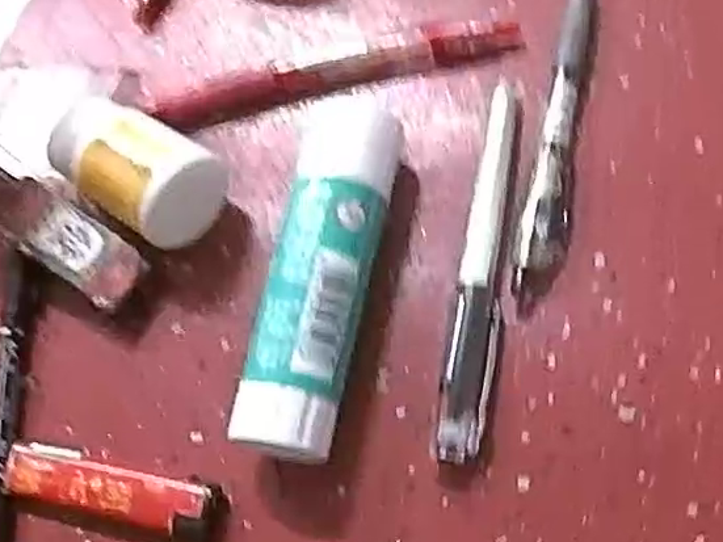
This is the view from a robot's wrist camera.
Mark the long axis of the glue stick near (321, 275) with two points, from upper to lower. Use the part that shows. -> (367, 97) and (277, 457)
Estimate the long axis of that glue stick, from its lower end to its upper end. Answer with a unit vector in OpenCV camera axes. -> x=0.21, y=-0.91, z=0.36
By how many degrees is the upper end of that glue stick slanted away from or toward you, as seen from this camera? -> 21 deg away
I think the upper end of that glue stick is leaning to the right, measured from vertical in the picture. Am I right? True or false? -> true
